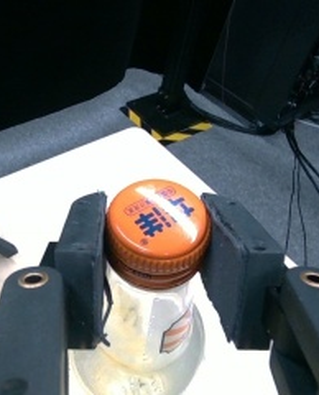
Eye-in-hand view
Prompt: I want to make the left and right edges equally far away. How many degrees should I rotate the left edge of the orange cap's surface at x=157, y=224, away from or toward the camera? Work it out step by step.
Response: Normal (right, down, forward): [0.10, -0.67, -0.74]
Result: turn it away from the camera by 7 deg

